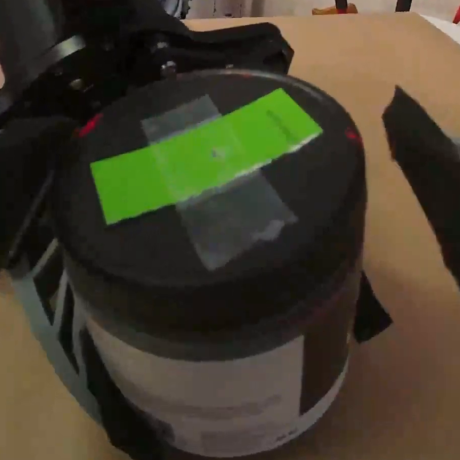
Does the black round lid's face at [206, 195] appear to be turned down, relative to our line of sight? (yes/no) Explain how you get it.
Normal (right, down, forward): [-0.14, -0.55, -0.83]
Result: no

